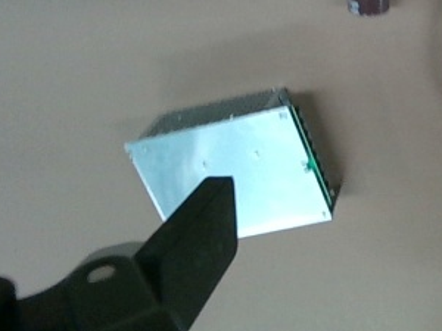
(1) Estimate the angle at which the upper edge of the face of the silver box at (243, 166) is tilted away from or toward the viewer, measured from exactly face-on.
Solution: Toward by 35°.
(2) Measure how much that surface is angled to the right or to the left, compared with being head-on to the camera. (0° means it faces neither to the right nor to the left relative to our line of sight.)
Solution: Left by 21°.
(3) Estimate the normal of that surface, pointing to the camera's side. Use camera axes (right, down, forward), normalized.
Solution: x=-0.34, y=0.54, z=-0.77
